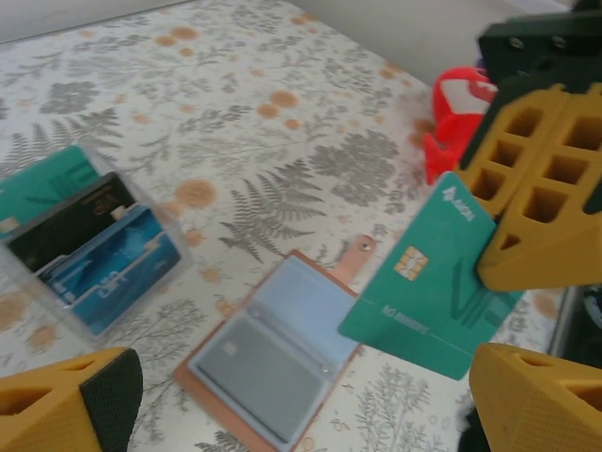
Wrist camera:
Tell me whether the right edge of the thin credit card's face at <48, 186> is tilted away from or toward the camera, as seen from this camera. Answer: Away
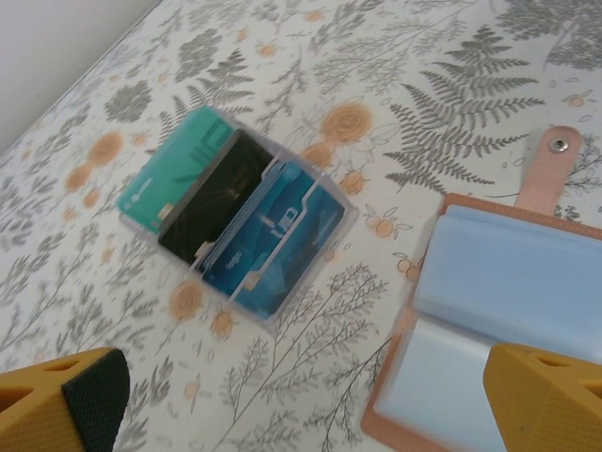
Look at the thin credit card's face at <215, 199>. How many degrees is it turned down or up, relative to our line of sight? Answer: 0°
